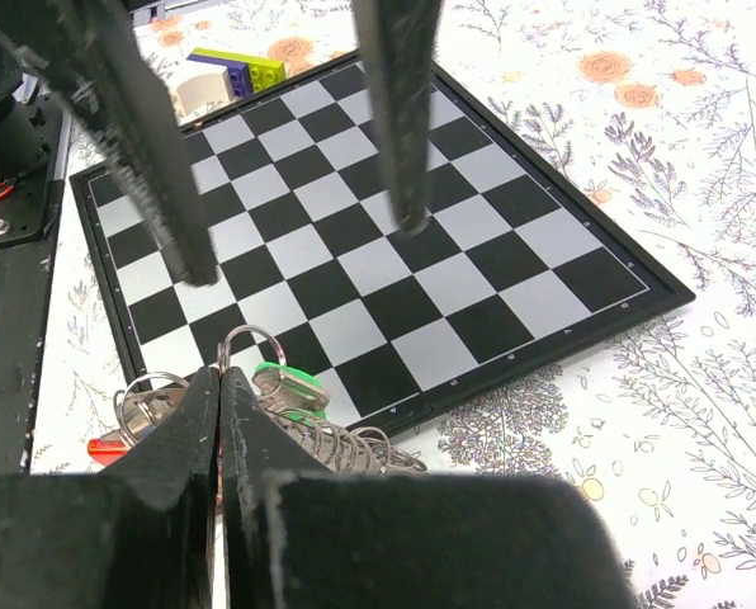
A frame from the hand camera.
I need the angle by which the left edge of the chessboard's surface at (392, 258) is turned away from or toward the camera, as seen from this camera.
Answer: 1° toward
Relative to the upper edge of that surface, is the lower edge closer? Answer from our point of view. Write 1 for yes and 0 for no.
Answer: 1
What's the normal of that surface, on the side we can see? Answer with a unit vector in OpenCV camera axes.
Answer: x=0.00, y=-0.53, z=-0.85
